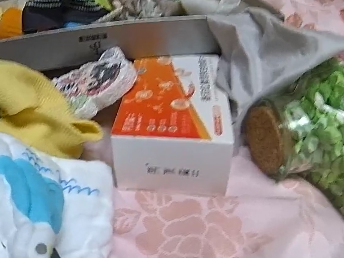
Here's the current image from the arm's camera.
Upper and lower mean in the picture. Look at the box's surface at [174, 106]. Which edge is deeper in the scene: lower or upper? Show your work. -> Normal (right, down, forward): (0.00, -0.82, -0.58)
Result: The upper edge.
